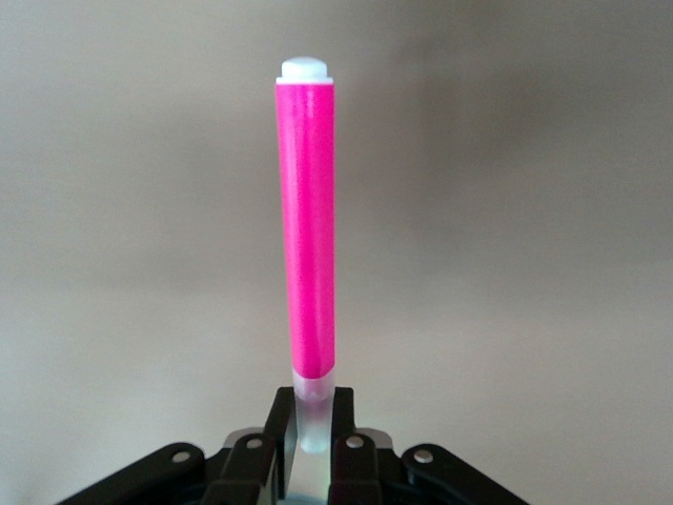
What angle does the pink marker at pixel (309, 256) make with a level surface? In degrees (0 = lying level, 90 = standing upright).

17 deg.

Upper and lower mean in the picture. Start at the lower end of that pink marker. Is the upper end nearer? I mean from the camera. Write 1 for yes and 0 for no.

1

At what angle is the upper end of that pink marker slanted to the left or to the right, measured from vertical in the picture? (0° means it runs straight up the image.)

Left by 2 deg.

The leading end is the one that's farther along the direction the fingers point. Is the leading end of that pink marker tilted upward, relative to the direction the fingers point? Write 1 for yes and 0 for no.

0

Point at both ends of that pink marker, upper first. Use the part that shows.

(302, 58) and (316, 452)

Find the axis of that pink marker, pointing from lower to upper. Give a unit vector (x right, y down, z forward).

(-0.01, -0.92, -0.39)

